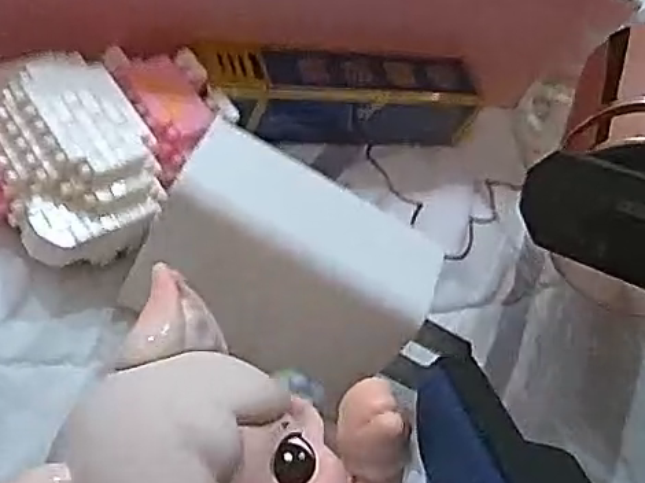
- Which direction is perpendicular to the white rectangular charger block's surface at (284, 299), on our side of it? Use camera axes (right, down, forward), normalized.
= (-0.17, 0.50, -0.85)
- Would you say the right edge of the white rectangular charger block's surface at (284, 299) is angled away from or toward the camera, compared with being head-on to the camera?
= Toward the camera
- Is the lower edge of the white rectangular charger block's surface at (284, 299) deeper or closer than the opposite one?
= Deeper
